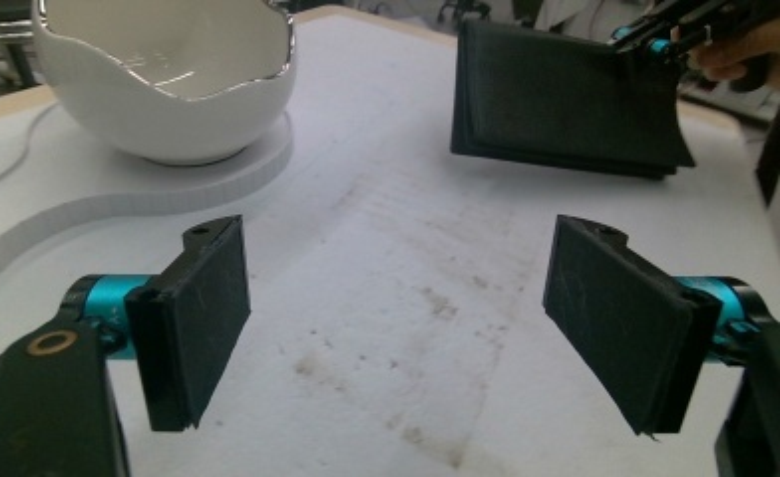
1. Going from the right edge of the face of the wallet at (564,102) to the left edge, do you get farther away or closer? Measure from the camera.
Closer.
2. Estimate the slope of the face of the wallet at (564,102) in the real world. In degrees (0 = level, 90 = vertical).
37°.
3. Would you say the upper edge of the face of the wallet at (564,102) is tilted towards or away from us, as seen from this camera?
Away from us.
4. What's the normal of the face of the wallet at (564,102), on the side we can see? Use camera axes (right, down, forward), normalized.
x=0.30, y=-0.20, z=-0.93
